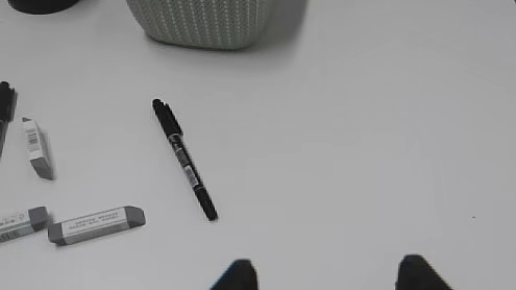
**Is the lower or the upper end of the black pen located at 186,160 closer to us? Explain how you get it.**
Ends: upper 157,98; lower 213,220
Axis, lower to upper (right, down, forward): [-0.38, -0.68, 0.63]
Result: lower

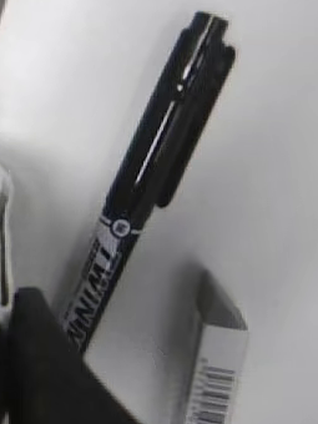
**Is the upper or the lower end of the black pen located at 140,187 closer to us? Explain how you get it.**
Ends: upper 222,19; lower 64,343
Axis, lower to upper (right, down, forward): [0.43, -0.88, -0.21]
Result: upper

